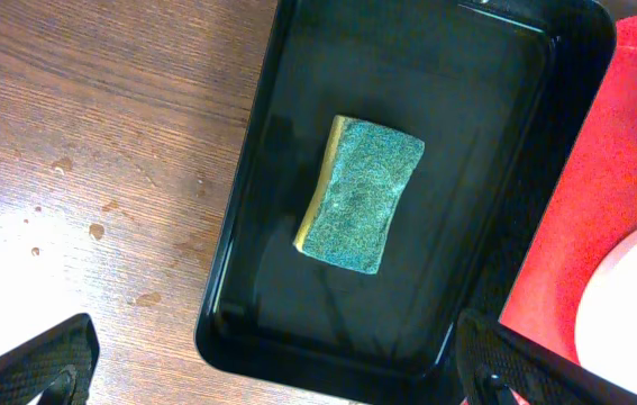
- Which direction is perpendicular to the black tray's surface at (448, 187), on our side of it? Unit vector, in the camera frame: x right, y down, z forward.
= (0.11, 0.19, -0.98)
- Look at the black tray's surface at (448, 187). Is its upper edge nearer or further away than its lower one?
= Nearer.
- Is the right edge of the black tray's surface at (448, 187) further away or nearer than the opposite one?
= Further away.
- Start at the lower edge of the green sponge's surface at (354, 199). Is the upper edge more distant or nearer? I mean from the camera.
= Nearer.
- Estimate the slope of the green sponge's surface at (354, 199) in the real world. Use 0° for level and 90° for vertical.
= 2 deg.
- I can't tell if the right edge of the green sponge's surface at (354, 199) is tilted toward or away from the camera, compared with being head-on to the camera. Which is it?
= Away.
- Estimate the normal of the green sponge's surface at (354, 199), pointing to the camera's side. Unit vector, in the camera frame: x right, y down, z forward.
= (0.09, 0.18, -0.98)
